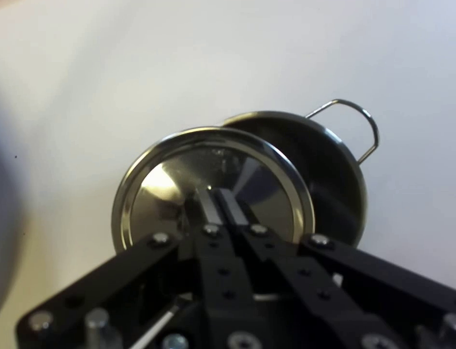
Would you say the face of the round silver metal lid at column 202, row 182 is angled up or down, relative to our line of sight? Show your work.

Normal (right, down, forward): x=0.10, y=0.12, z=-0.99
Result: Down

